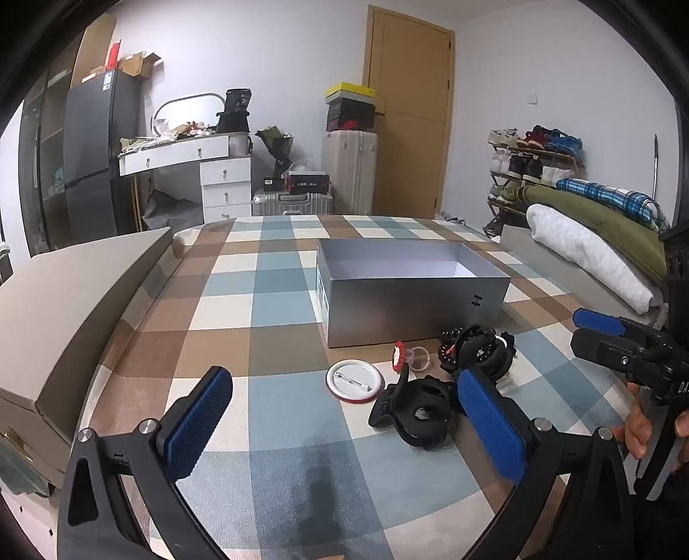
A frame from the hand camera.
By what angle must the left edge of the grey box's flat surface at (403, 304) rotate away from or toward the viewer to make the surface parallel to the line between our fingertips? Turn it away from the viewer by 12°.
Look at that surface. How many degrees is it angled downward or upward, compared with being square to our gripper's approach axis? Down by 15°.
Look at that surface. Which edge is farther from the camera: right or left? Right.
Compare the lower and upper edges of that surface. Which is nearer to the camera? Upper.
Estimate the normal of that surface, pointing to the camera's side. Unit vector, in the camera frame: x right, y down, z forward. x=0.21, y=0.44, z=-0.87
